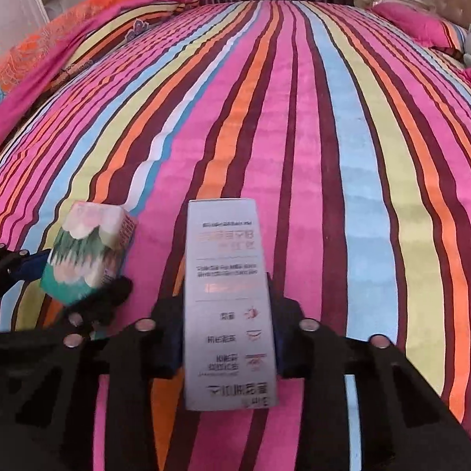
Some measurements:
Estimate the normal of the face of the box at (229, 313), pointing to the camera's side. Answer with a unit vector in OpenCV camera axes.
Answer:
[-0.01, -0.54, -0.84]
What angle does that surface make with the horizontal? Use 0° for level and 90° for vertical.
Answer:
8°.
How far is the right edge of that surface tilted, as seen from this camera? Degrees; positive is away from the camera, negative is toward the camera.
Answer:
-2
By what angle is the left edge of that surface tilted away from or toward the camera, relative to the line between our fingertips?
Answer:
2° away from the camera.
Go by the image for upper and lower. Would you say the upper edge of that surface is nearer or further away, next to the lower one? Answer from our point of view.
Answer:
Further away.
